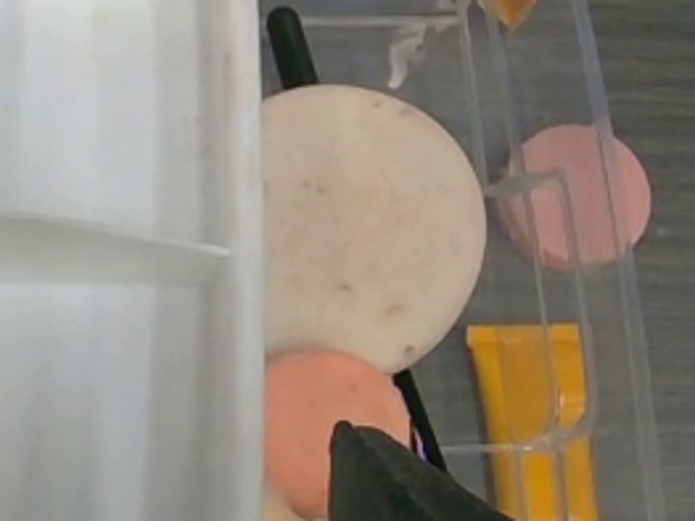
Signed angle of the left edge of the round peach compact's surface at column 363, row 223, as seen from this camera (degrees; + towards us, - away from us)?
5
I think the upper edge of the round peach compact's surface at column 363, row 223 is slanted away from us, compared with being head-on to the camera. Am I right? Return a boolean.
True
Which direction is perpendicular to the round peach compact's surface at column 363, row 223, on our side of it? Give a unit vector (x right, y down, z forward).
[0.07, -0.21, -0.97]
